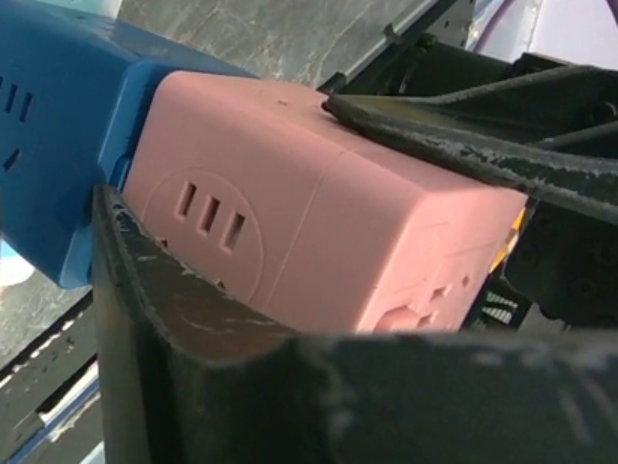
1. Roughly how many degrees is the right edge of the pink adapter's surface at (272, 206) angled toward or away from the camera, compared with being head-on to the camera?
28 degrees toward
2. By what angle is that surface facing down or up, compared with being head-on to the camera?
1 degree down
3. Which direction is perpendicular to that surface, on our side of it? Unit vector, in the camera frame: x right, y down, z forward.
(-0.43, 0.05, -0.90)
